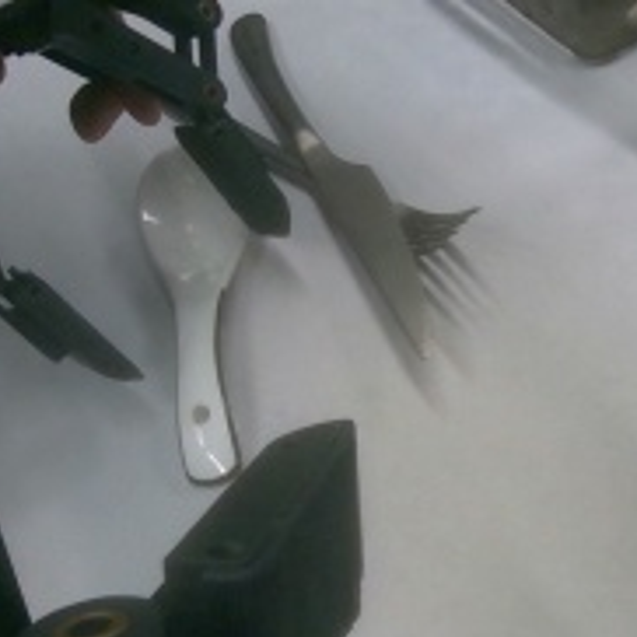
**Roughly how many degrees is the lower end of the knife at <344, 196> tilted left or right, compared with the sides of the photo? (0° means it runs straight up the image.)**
34° right

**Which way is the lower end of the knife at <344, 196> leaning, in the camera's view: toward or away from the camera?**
toward

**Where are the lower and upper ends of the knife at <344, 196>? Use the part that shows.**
<443, 344> and <230, 24>

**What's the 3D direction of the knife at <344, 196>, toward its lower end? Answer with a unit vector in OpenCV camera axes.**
(0.32, 0.61, -0.73)

